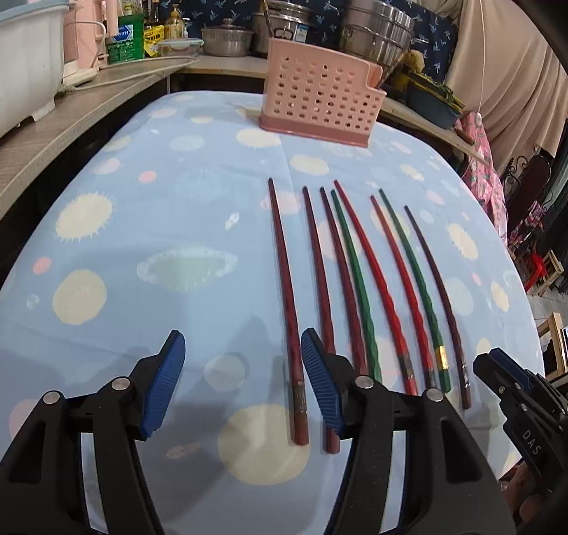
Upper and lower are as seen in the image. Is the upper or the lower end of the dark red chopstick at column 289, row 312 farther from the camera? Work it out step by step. Ends: upper column 269, row 178; lower column 301, row 445
Axis, lower to upper (right, down, forward): x=-0.12, y=-0.82, z=0.56
Result: the upper end
